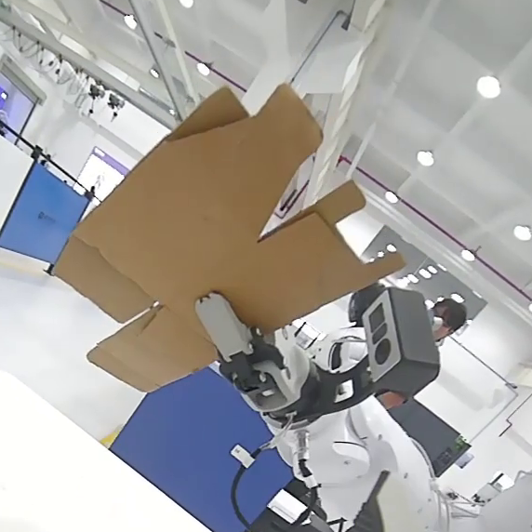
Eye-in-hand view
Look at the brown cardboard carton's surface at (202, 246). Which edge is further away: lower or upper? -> the lower edge
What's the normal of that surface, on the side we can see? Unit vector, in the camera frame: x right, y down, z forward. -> x=-0.03, y=0.62, z=-0.78
